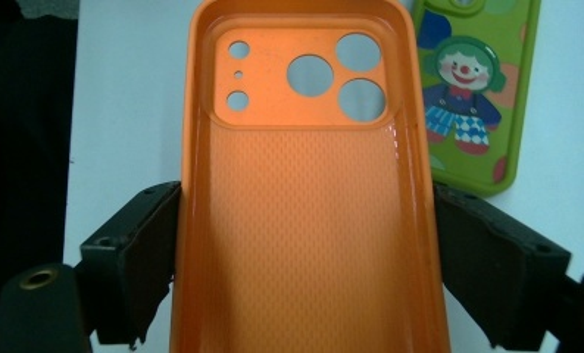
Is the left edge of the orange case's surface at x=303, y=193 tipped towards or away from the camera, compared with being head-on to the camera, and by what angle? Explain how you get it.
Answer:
Normal (right, down, forward): (0.07, -0.21, -0.97)
Result: towards the camera by 6 degrees
